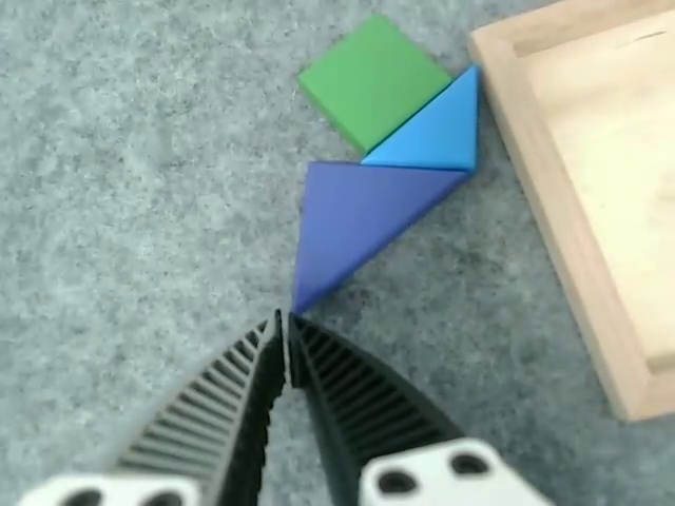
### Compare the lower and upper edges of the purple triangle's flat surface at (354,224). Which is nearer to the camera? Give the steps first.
Normal (right, down, forward): x=-0.08, y=-0.19, z=-0.98
Result: lower

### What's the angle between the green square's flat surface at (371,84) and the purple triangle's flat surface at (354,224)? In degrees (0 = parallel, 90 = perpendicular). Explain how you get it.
Normal (right, down, forward): x=-0.11, y=-0.22, z=-0.97
Other normal: x=-0.08, y=-0.19, z=-0.98
Result: 2°

